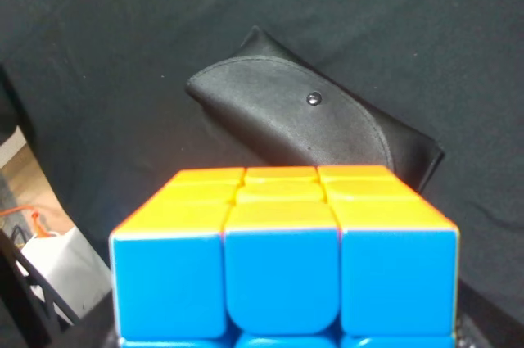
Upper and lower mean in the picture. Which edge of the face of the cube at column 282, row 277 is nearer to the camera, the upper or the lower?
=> Upper.
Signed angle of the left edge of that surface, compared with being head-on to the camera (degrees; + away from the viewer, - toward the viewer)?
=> 1
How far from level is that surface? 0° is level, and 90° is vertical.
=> 22 degrees.
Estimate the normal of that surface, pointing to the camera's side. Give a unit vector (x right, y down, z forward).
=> (-0.06, 0.20, -0.98)
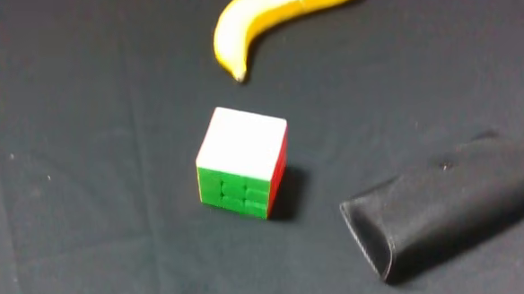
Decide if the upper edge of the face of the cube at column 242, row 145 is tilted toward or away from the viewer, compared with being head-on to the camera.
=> Away.
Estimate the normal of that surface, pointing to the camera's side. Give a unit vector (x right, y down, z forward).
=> (0.02, -0.60, -0.80)
